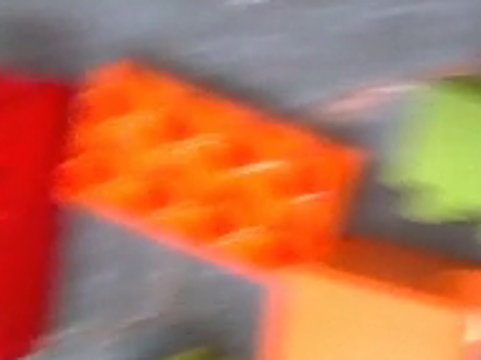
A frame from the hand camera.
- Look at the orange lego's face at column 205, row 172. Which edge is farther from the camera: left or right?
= left
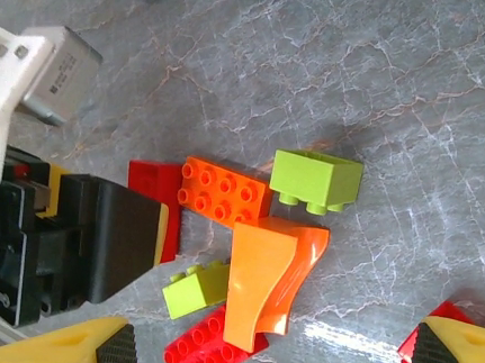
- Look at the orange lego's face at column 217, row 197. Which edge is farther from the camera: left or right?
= left
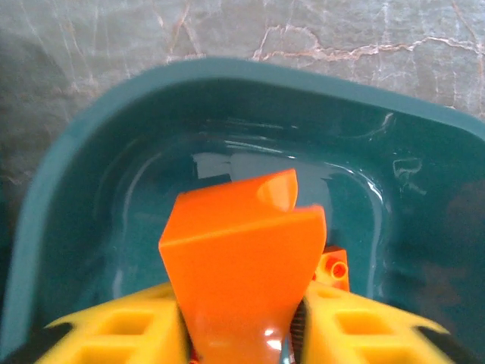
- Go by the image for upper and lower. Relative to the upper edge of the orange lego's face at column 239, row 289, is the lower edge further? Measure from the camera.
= yes
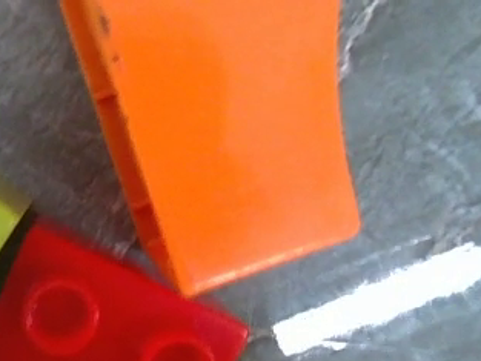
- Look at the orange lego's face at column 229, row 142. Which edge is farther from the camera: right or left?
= right
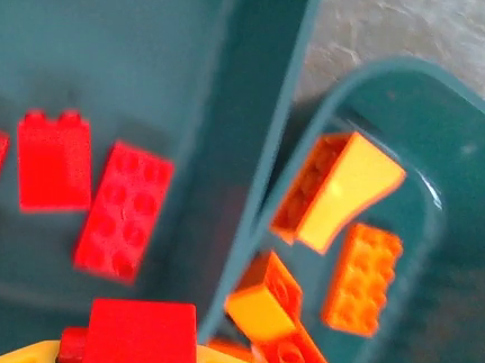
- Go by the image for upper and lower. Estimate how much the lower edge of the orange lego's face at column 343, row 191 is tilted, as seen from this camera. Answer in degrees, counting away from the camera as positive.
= 4
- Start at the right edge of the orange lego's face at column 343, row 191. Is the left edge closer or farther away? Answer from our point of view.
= closer
